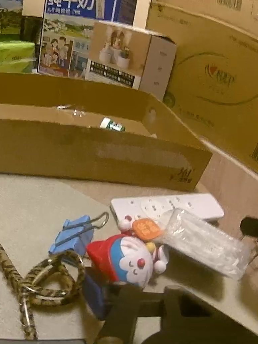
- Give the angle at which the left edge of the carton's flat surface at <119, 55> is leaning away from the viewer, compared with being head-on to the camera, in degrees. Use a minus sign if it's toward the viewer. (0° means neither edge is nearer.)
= 33
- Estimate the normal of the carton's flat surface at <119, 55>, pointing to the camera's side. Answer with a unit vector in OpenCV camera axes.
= [-0.53, 0.29, -0.80]
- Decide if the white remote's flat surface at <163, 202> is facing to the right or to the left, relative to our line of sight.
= Right.
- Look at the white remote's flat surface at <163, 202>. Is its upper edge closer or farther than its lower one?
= Farther.
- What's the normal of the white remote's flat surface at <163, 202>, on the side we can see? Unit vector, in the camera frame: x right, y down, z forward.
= [0.29, -0.74, -0.60]
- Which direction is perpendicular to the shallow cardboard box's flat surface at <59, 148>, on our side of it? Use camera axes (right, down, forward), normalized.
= [0.29, 0.59, -0.75]
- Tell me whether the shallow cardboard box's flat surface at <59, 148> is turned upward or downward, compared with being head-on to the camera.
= Down.
